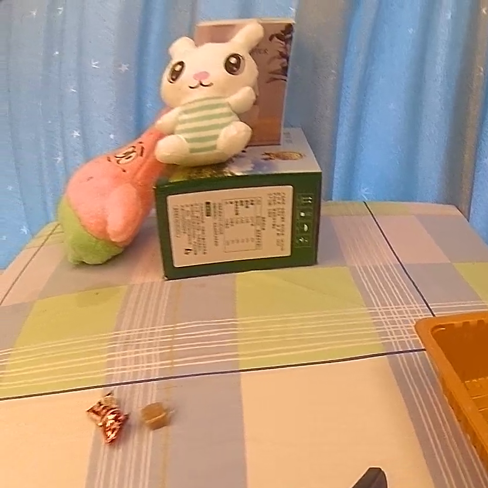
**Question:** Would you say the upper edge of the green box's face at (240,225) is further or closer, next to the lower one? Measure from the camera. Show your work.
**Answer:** Normal (right, down, forward): x=0.00, y=0.40, z=-0.91
Result: Closer.

